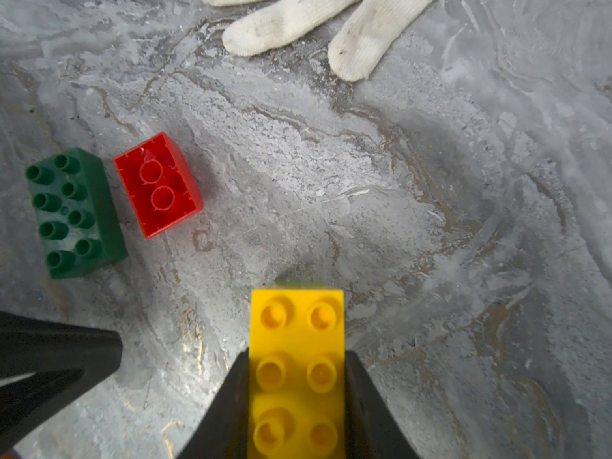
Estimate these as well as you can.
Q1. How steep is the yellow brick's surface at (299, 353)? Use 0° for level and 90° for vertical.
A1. 8°

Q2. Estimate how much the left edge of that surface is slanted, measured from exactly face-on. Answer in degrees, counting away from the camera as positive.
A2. -3

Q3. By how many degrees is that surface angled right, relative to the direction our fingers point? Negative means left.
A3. 4

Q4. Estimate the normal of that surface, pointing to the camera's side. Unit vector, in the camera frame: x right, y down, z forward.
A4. x=0.07, y=-0.22, z=-0.97

